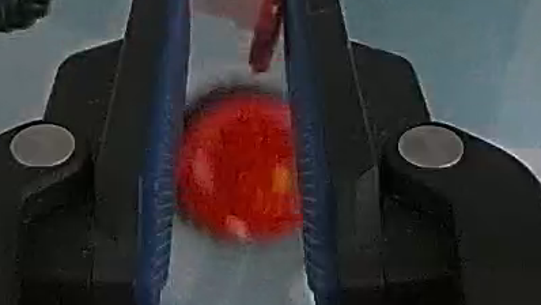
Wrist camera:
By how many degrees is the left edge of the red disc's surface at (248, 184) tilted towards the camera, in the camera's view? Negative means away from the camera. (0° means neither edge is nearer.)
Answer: 2
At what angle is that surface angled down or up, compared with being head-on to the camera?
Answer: down by 12°
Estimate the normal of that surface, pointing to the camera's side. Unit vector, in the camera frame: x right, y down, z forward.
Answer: (0.06, 0.17, -0.98)
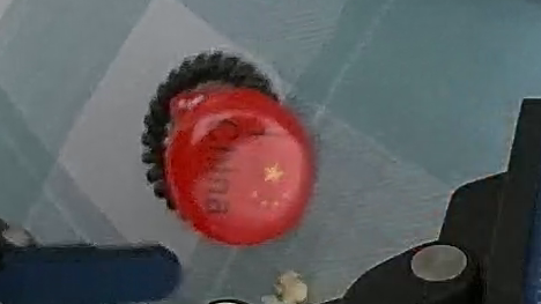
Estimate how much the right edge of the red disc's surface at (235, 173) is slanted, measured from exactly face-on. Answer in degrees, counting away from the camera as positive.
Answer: 6
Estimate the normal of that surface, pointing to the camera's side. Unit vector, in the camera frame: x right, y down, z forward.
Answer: (0.15, 0.20, -0.97)
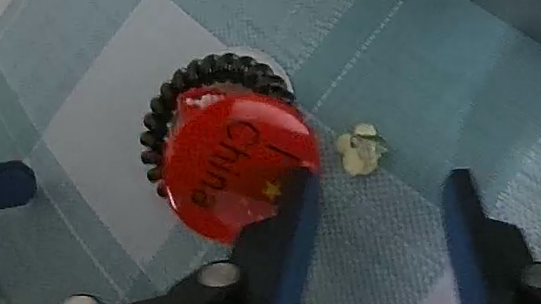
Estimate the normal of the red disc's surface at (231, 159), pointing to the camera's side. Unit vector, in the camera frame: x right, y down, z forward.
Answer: (0.05, 0.37, -0.93)
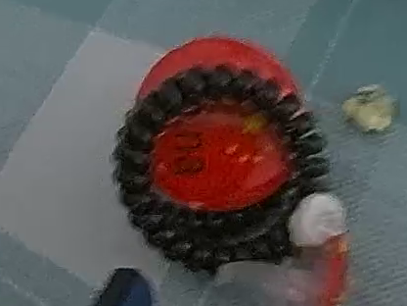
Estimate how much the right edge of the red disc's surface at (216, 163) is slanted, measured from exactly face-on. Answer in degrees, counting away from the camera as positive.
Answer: 2
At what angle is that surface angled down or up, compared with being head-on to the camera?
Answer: down by 5°
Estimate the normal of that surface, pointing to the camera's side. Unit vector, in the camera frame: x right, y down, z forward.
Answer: (0.02, 0.07, -1.00)
